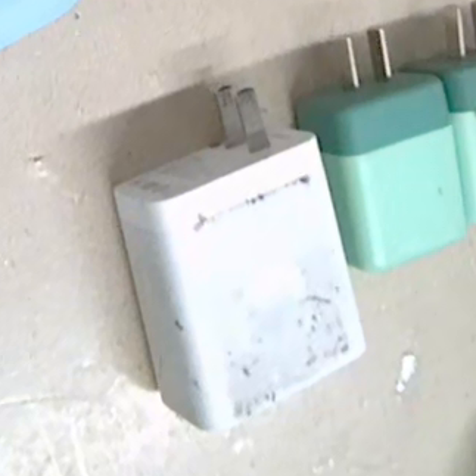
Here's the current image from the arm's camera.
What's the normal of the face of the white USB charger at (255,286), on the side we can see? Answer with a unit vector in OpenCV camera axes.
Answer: [0.51, 0.15, -0.85]
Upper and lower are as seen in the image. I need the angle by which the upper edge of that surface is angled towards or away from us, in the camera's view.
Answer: 12 deg towards
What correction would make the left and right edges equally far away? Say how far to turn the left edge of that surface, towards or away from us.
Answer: turn it 32 deg away from us
